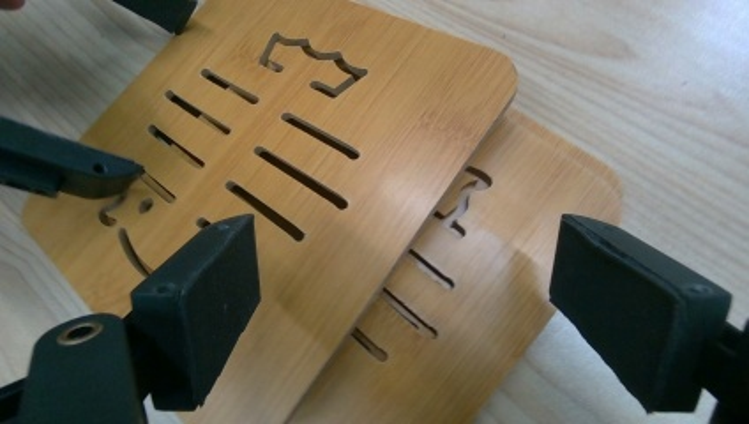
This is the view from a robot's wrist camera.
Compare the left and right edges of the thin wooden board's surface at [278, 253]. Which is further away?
left

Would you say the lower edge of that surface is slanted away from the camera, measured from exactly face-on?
no

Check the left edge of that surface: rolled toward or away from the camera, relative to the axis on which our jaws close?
away

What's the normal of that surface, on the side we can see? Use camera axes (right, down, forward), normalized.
(-0.22, -0.33, -0.92)

